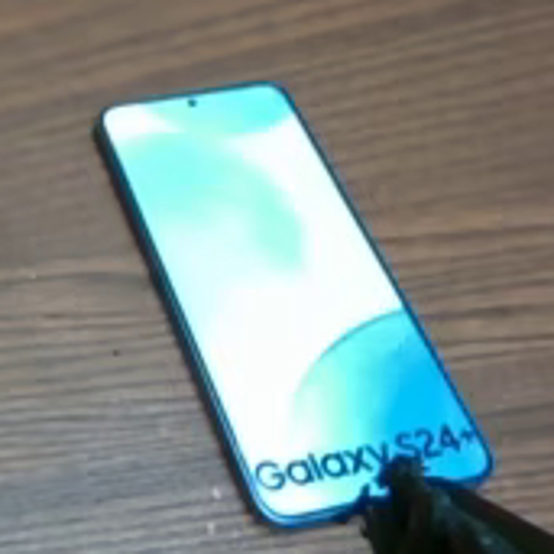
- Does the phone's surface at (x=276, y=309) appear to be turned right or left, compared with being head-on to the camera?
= Right
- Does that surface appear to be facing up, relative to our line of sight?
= Yes
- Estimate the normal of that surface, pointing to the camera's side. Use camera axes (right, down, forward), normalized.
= [0.29, -0.51, -0.81]
